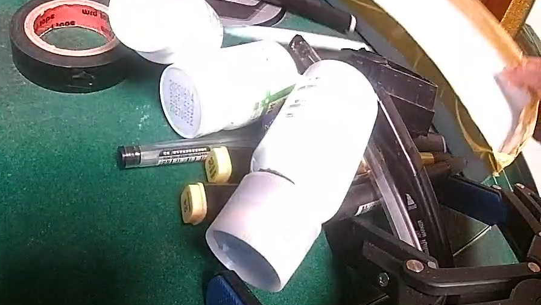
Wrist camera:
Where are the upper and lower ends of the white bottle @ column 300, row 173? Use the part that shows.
column 348, row 64 and column 238, row 275
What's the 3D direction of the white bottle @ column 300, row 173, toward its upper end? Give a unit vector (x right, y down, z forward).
(0.46, -0.72, 0.52)
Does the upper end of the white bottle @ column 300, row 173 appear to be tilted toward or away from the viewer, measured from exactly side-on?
away from the viewer
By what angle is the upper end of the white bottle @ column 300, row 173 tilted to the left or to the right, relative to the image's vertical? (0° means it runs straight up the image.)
to the right by 28 degrees
